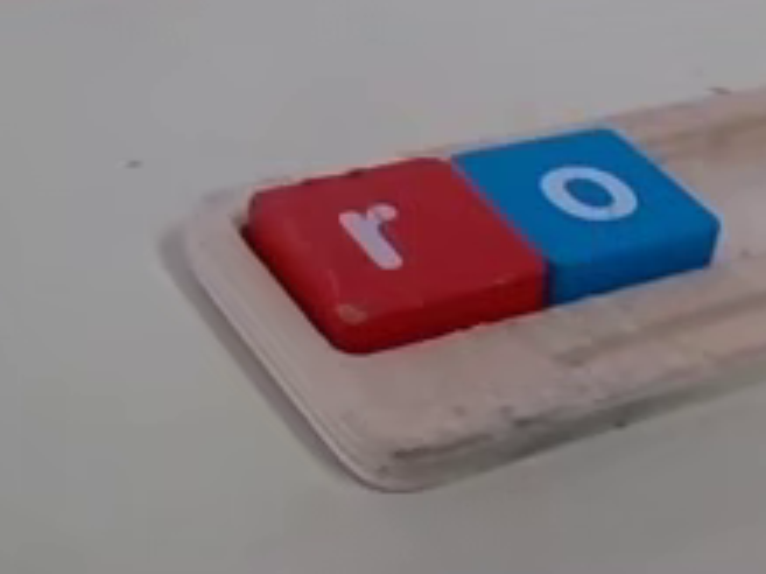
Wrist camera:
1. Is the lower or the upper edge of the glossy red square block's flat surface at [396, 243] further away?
The upper edge
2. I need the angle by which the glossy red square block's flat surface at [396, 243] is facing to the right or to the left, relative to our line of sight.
To the right by 8 degrees
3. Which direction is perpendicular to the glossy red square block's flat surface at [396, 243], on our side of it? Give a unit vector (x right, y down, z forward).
x=0.07, y=-0.78, z=-0.62
